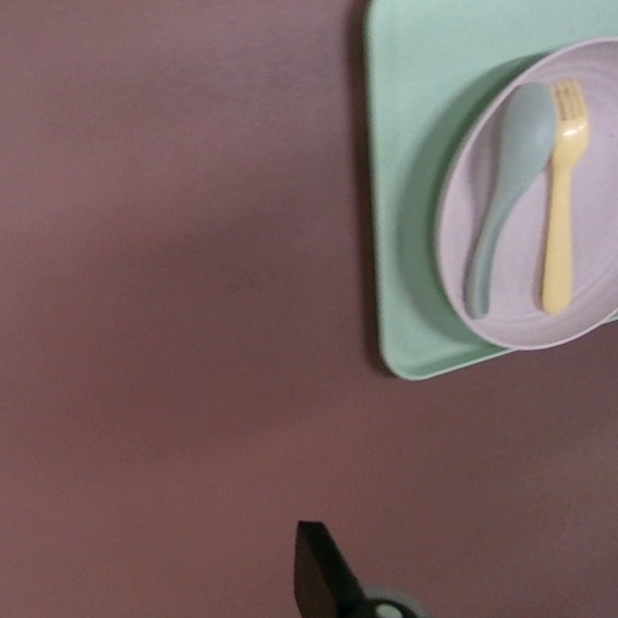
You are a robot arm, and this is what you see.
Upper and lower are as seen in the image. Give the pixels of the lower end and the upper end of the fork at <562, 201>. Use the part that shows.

<553, 313> and <574, 78>

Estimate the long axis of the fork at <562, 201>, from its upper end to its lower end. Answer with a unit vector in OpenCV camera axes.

(0.13, 0.89, 0.44)

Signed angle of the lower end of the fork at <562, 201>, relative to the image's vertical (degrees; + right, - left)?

-5

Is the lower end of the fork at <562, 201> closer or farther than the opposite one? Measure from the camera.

farther

